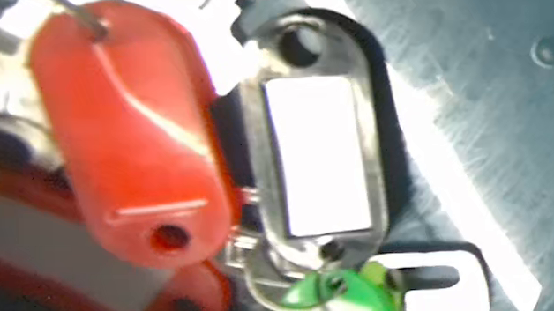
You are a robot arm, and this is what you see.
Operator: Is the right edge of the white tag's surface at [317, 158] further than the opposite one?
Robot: No
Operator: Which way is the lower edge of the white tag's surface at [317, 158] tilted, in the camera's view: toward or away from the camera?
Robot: Away
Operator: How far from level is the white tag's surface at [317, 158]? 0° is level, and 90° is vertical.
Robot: 2 degrees
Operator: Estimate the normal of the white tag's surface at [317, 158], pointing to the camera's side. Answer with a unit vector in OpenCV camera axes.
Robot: [-0.49, 0.40, -0.78]
